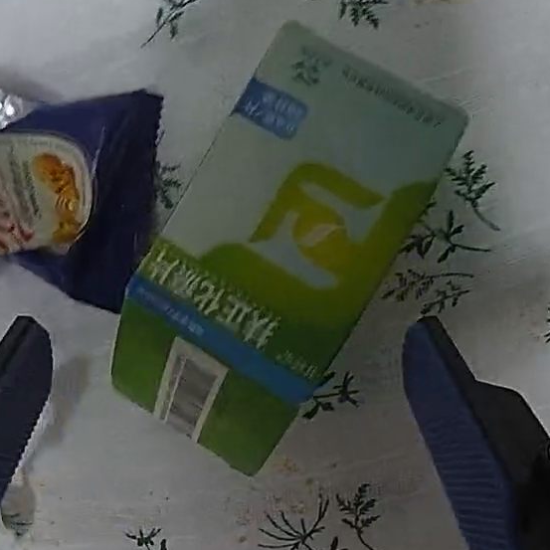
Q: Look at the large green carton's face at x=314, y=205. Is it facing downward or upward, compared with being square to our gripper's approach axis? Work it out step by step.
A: Normal (right, down, forward): (-0.01, -0.01, -1.00)
Fingers: (-0.07, -0.41, 0.91)
Result: up
